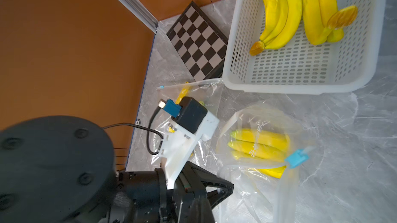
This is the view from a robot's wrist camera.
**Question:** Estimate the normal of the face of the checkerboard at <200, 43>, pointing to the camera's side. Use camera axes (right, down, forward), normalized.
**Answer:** (-0.52, -0.24, -0.82)

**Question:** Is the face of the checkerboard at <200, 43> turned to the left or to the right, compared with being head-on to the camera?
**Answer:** Left

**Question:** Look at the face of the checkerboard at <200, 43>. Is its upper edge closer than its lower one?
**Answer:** No

